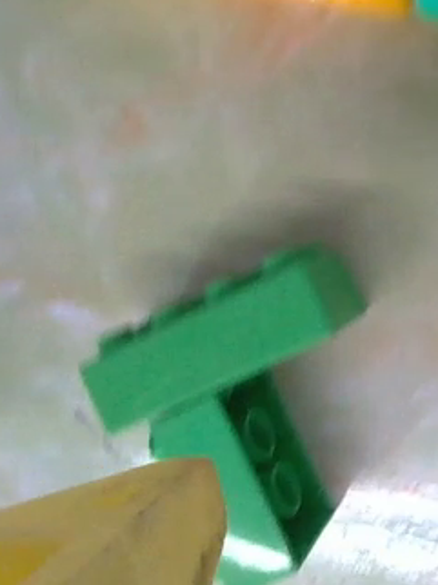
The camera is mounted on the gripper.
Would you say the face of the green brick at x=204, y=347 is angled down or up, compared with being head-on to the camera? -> down
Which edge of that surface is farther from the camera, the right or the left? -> the left edge
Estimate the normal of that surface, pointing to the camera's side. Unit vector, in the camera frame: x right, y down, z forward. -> x=-0.42, y=0.16, z=-0.89
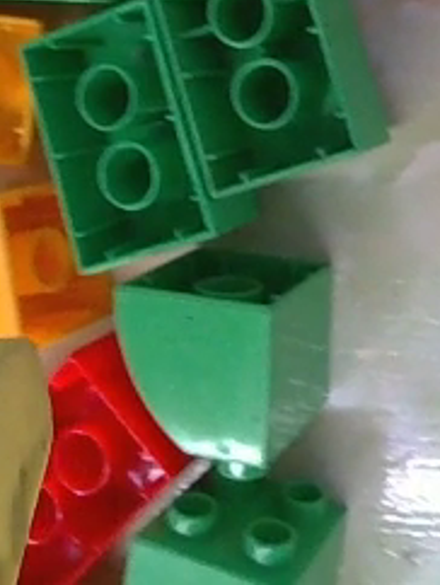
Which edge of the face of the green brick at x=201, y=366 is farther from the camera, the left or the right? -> the left edge
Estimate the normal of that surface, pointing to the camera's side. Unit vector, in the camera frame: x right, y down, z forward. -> x=-0.44, y=0.27, z=-0.85
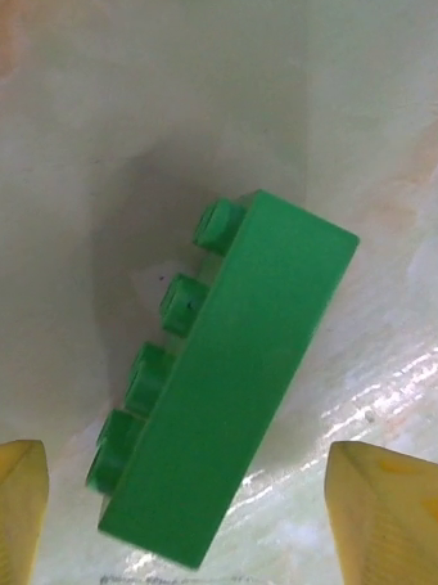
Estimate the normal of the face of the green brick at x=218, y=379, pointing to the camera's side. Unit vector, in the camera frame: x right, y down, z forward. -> x=0.13, y=0.12, z=-0.98
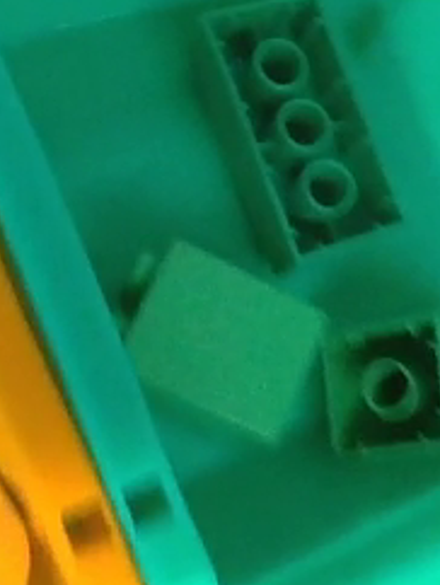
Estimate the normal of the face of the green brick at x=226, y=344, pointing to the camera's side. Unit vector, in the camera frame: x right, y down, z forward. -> x=0.22, y=-0.21, z=-0.95
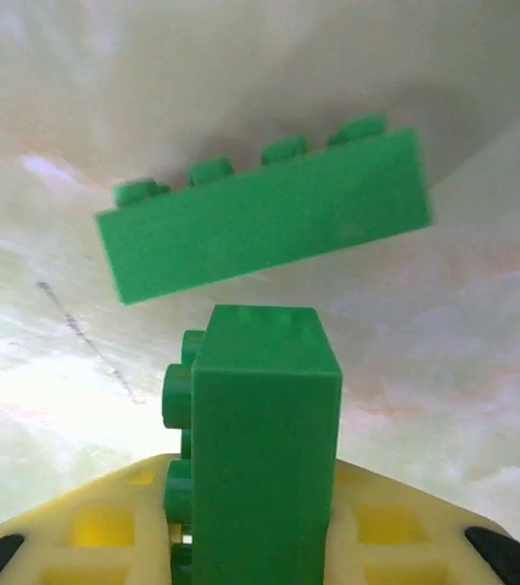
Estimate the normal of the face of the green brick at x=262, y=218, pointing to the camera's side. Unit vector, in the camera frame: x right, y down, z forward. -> x=0.01, y=0.17, z=-0.98
